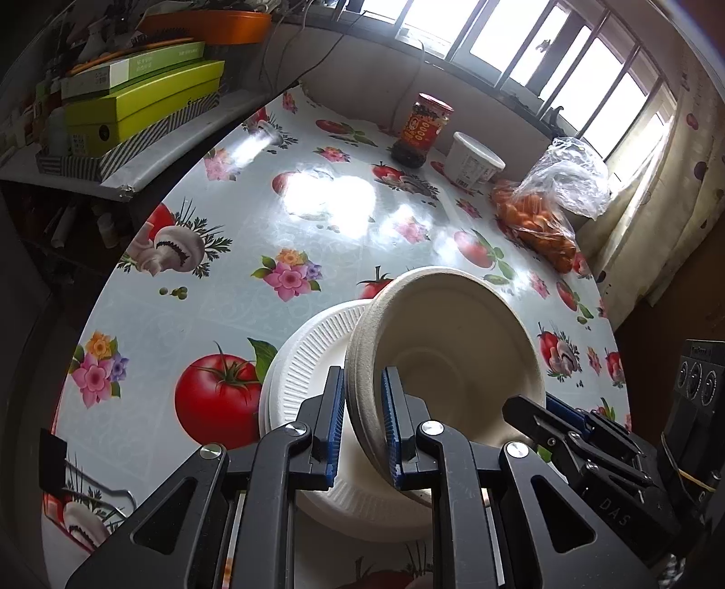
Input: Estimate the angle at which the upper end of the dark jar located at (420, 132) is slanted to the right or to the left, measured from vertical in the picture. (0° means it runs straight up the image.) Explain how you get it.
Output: Ends: upper (437, 99); lower (404, 165)
Result: to the right by 26°
